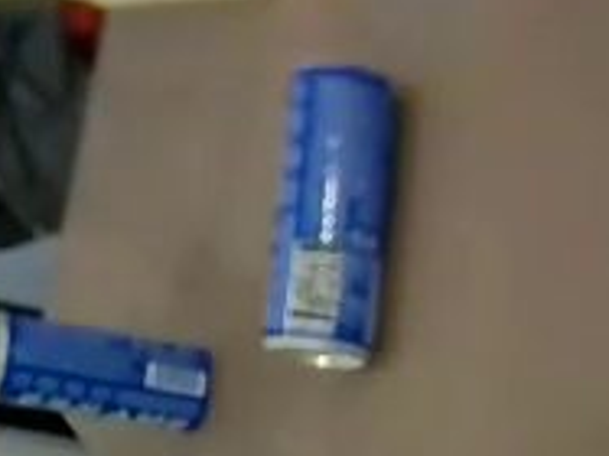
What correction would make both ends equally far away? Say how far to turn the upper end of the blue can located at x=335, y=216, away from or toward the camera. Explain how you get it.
Ends: upper x=350, y=66; lower x=315, y=366
Axis, lower to upper (right, down, forward): [0.14, -0.96, 0.23]
Result: Turn it toward the camera by 14 deg
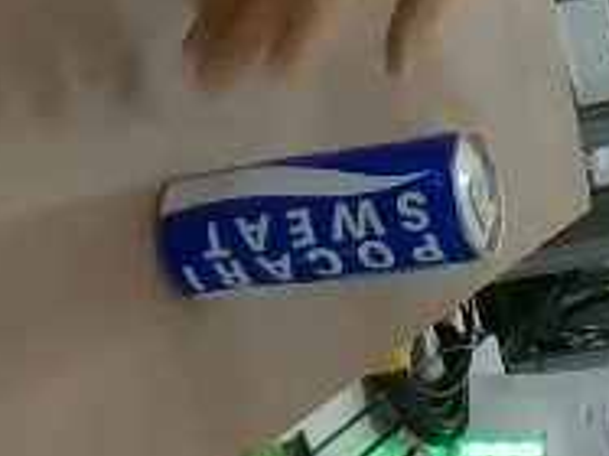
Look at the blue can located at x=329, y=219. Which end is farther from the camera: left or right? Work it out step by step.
Ends: right x=499, y=192; left x=159, y=244
Axis, left to right (right, down, forward): [0.88, -0.13, -0.45]
Result: Left
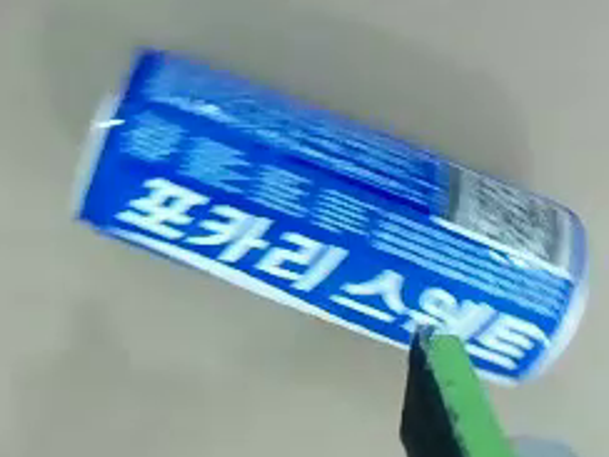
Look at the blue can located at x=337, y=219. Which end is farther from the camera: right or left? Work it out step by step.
Ends: right x=584, y=305; left x=90, y=130
Axis, left to right (right, down, forward): [0.93, 0.33, 0.15]
Result: Right
